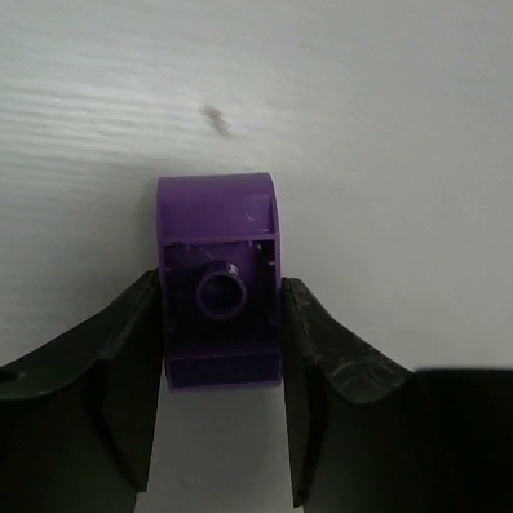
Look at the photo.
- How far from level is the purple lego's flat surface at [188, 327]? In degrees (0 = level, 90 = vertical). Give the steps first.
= Normal (right, down, forward): [0.14, 0.18, -0.97]
Up: [0.20, 0.14, -0.97]
Result: 4 deg
